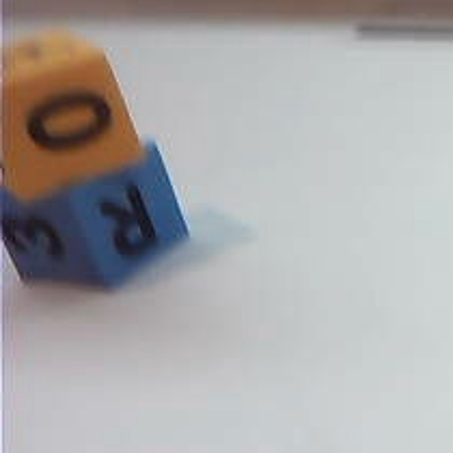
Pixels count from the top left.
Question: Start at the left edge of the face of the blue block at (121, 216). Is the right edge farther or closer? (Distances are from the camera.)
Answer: Farther

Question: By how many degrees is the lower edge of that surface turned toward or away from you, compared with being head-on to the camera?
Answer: Away from me by 6°

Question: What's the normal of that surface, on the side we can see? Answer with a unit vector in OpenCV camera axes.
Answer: x=0.75, y=0.08, z=-0.65

